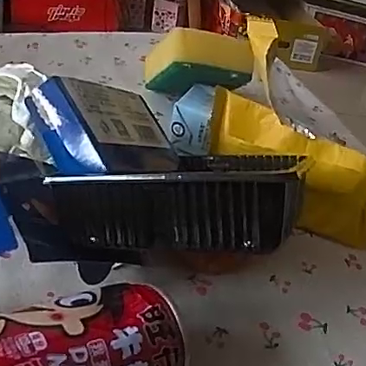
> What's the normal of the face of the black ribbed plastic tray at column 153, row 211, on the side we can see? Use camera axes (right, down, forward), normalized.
[-0.25, 0.33, -0.91]
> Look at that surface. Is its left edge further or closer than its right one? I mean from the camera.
further
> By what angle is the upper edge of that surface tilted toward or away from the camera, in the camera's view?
toward by 23°
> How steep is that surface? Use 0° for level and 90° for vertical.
78°
